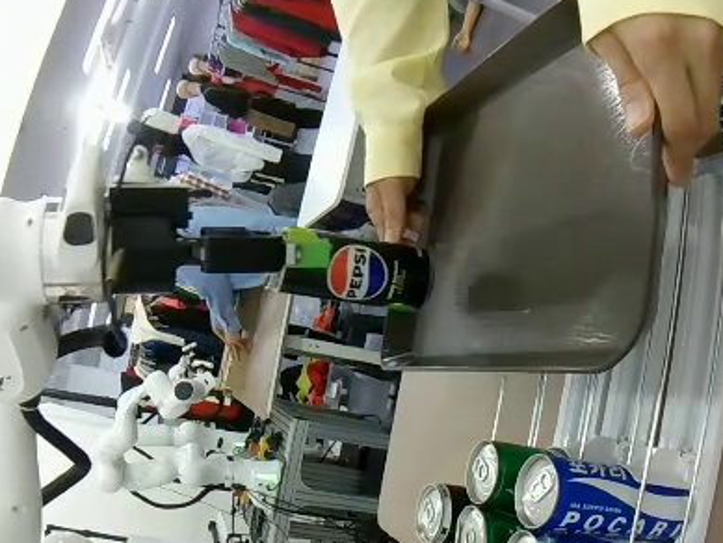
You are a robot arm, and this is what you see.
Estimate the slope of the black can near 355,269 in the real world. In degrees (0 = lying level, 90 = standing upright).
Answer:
74°
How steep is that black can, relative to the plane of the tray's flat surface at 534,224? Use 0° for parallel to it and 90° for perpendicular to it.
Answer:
75°
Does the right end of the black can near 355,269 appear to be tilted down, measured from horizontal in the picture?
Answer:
yes
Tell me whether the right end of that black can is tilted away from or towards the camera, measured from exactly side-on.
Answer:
away
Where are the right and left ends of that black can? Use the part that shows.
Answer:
430,284 and 281,256
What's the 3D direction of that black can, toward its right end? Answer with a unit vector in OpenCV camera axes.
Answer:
x=0.83, y=0.16, z=0.53
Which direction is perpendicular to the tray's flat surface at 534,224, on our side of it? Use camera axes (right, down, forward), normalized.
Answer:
x=-0.92, y=-0.23, z=-0.31
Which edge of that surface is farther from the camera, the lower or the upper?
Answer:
upper
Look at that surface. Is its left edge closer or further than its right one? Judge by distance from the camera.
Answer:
further
